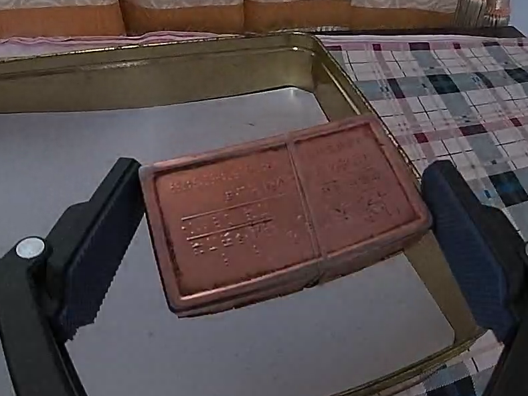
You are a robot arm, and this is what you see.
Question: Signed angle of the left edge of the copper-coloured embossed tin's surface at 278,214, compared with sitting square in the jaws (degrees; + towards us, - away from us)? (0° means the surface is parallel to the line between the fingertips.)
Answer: 5

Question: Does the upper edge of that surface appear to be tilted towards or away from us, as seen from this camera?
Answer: Away

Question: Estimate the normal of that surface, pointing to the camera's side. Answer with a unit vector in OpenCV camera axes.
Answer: x=0.06, y=-0.39, z=-0.92

